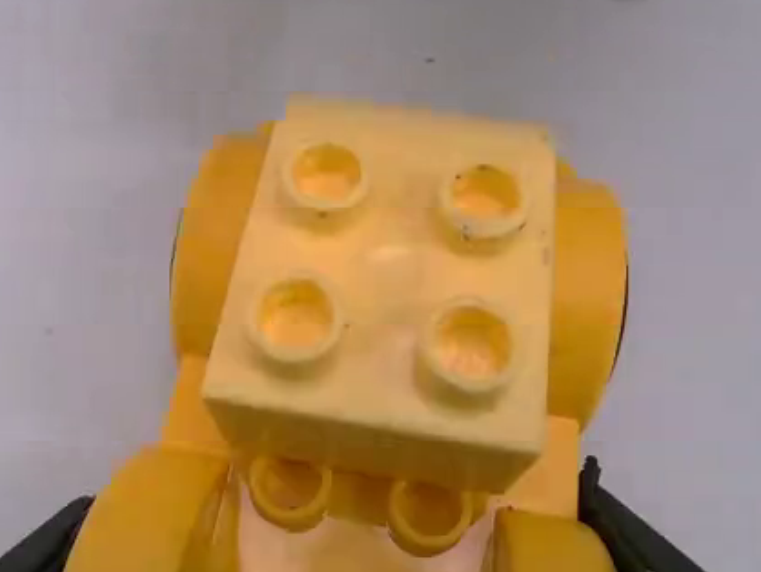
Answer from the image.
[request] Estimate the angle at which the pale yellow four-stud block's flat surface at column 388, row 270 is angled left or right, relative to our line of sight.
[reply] right by 2 degrees
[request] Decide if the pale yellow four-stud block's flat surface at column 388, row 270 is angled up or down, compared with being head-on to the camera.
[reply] up
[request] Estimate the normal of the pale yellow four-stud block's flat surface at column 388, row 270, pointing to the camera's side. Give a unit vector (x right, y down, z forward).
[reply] (0.01, -0.41, -0.91)
